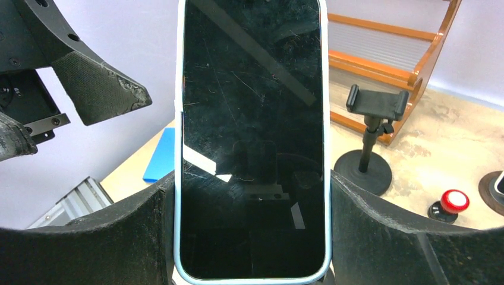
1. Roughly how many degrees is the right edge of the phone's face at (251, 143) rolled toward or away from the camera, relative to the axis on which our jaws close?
1° away from the camera
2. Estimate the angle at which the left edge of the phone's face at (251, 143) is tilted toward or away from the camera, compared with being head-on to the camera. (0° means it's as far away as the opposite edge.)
0°
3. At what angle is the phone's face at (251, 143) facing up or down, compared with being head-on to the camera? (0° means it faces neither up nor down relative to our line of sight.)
5° up
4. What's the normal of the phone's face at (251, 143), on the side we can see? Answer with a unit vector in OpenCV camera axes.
x=0.00, y=-0.10, z=-1.00
